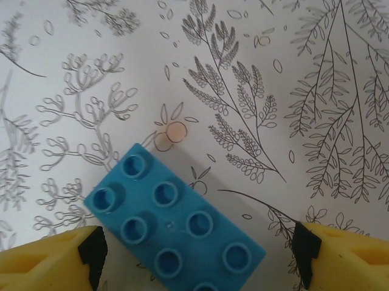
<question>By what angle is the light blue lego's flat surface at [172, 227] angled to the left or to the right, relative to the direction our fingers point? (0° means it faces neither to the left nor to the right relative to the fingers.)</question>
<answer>left by 5 degrees</answer>
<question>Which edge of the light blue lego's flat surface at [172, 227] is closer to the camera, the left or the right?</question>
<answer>right</answer>
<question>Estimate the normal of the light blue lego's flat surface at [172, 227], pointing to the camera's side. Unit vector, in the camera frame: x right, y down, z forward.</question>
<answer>[-0.07, -0.25, -0.96]</answer>
